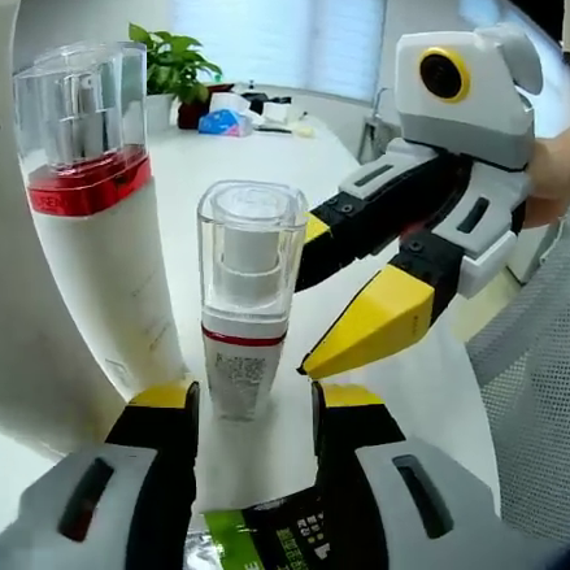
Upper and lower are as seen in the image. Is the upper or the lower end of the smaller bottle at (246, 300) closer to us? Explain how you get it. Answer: Ends: upper (250, 181); lower (242, 419)
Axis, lower to upper (right, down, forward): [0.10, -0.85, -0.51]
Result: Upper.
